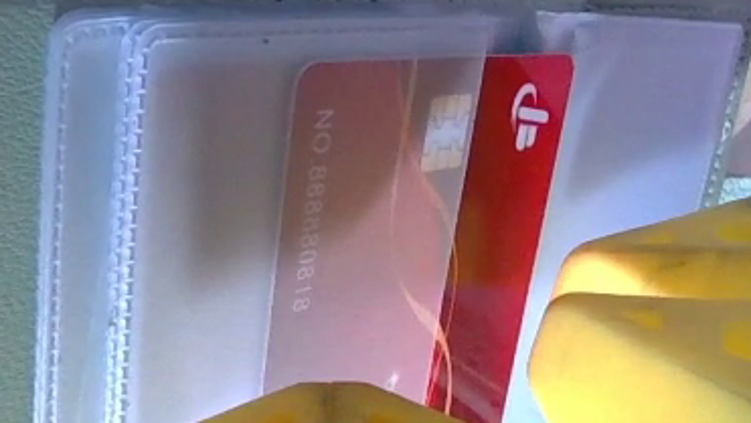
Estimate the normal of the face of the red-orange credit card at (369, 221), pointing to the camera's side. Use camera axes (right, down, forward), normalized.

x=0.67, y=0.33, z=-0.66

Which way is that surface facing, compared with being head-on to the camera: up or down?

down

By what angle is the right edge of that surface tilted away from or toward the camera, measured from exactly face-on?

away from the camera by 45 deg

